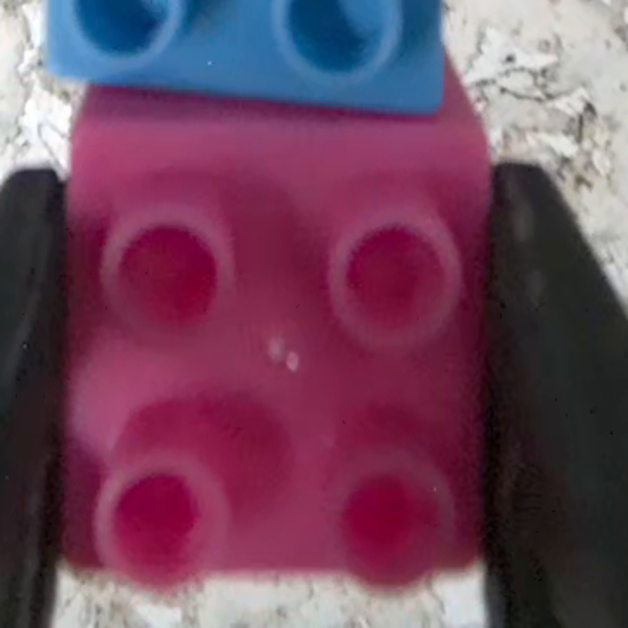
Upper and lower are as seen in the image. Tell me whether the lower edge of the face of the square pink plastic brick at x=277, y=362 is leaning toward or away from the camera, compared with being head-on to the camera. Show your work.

Normal (right, down, forward): (0.01, 0.38, -0.93)
Result: away from the camera

